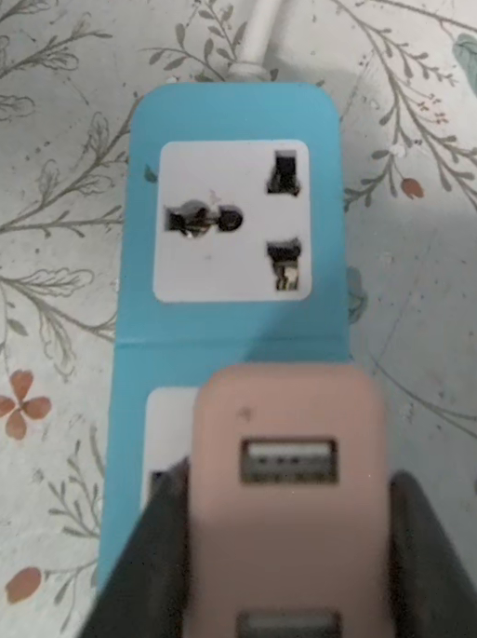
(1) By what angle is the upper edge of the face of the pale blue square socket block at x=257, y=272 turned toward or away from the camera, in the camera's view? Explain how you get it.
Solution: Normal (right, down, forward): (-0.07, -0.12, -0.99)
Result: 11 degrees away
